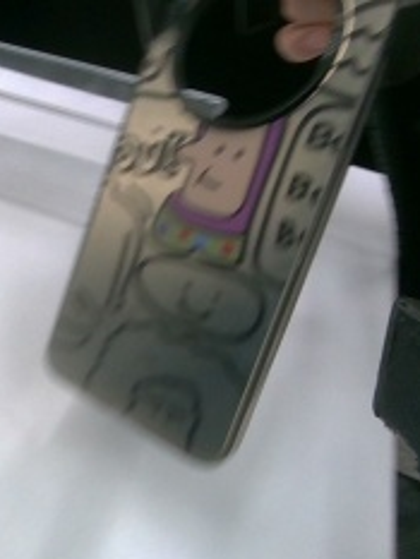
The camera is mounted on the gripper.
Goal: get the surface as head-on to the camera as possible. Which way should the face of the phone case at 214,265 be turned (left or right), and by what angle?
Turn it right by 17°.
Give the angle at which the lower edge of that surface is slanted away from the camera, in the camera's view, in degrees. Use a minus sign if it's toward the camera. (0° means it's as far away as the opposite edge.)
-4
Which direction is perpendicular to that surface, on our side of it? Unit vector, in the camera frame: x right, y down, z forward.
x=-0.30, y=-0.04, z=-0.95
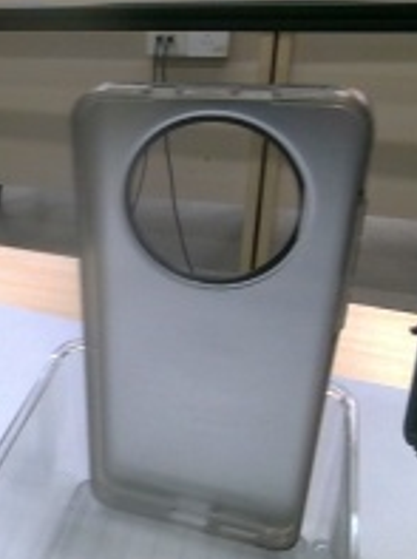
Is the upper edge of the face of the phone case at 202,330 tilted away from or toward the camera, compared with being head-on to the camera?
Toward.
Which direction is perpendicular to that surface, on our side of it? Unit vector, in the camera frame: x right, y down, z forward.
x=-0.13, y=0.49, z=-0.86
